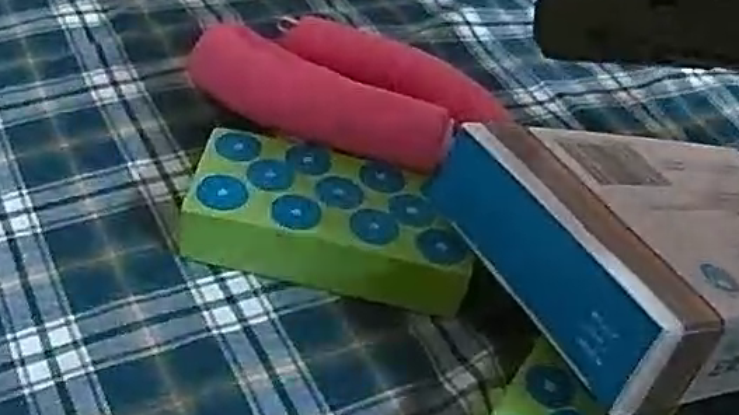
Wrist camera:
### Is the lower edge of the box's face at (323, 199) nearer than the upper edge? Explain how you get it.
Normal (right, down, forward): [0.19, -0.70, -0.69]
Result: Yes

